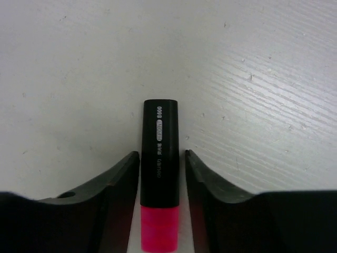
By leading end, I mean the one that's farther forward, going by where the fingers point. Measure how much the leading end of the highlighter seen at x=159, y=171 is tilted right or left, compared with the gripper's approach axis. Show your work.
Ends: upper x=159, y=99; lower x=159, y=252
Axis, lower to upper (right, down, forward): x=0.00, y=-1.00, z=0.08
Fingers: x=0.00, y=-0.76, z=0.65
Result: 0°.
